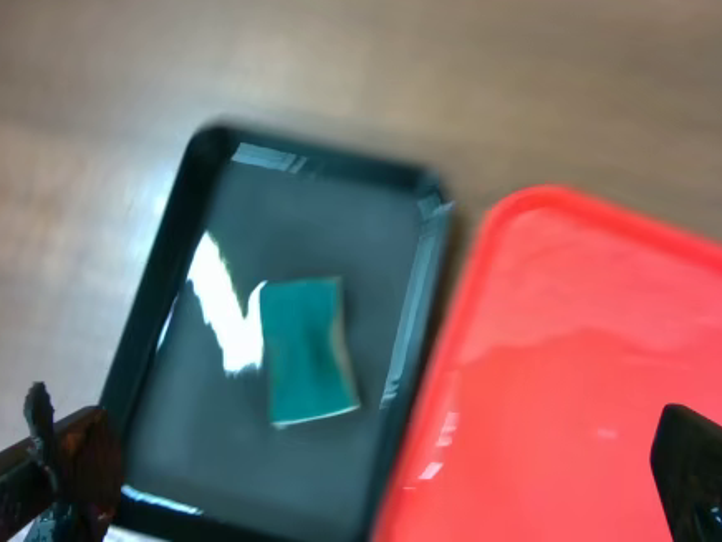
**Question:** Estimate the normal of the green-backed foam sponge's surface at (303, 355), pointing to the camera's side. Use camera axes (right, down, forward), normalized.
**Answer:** [-0.06, -0.17, -0.98]

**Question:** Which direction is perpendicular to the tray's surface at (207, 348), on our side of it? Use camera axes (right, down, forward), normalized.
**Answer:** [-0.06, -0.17, -0.98]

